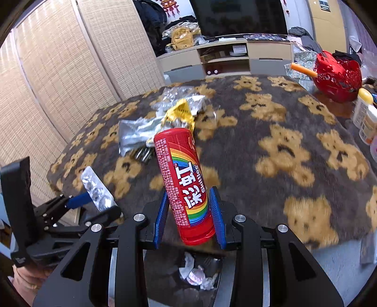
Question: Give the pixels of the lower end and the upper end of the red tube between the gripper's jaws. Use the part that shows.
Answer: column 200, row 243 and column 172, row 128

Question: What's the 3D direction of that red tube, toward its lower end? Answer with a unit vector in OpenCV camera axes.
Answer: [0.23, 0.97, -0.04]

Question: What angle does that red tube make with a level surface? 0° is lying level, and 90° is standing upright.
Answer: 44 degrees

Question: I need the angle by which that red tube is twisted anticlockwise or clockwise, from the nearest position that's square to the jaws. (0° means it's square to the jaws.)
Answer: 14 degrees anticlockwise

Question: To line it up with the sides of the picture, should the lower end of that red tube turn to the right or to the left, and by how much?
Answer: turn it 14 degrees left

